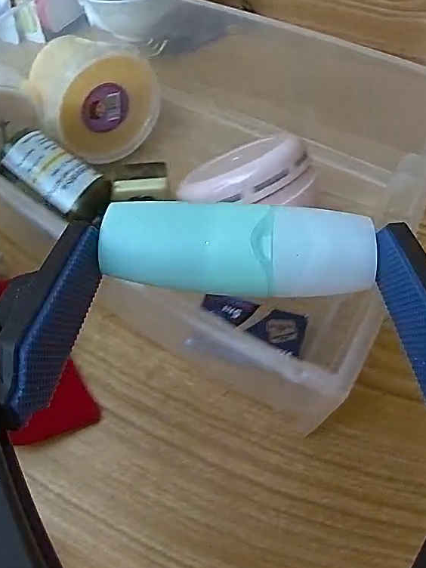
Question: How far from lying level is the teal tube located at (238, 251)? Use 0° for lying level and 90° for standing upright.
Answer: 2 degrees

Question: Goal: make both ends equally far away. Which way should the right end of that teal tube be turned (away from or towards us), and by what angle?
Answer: Turn it away from us by 1 degree

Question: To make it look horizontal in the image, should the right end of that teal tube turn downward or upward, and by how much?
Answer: Turn it up by 5 degrees

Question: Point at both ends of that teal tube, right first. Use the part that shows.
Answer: (379, 260) and (98, 234)

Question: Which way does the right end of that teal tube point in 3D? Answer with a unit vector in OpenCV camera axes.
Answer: [0.99, 0.10, -0.06]

